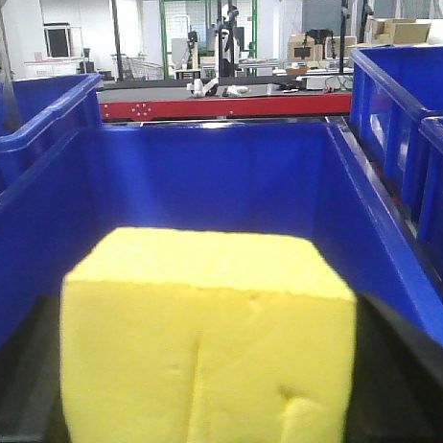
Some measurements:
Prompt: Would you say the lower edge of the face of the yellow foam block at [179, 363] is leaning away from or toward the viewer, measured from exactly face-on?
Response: away from the viewer

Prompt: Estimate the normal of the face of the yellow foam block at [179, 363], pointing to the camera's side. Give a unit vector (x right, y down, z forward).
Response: x=-0.02, y=0.27, z=-0.96

